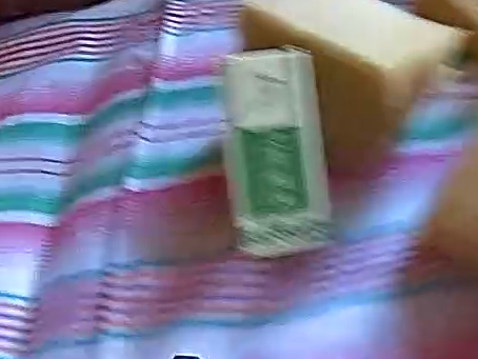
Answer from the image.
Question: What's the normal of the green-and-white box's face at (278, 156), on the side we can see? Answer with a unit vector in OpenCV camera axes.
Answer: [0.03, 0.02, -1.00]

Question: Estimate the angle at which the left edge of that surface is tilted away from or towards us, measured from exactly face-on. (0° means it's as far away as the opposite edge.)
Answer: Towards us by 5°

